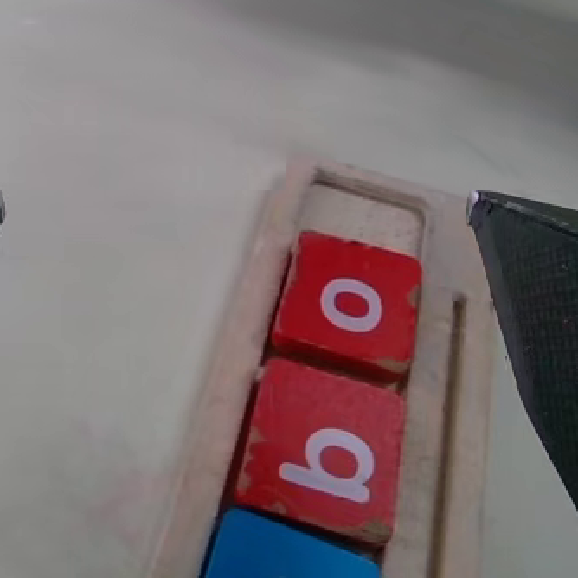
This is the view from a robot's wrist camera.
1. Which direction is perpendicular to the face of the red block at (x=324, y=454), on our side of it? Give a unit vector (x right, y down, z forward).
x=0.19, y=-0.46, z=-0.86
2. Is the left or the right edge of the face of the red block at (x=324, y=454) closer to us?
the left edge
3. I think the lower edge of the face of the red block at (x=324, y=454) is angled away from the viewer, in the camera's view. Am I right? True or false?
false
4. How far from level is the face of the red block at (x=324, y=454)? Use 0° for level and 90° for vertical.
0 deg
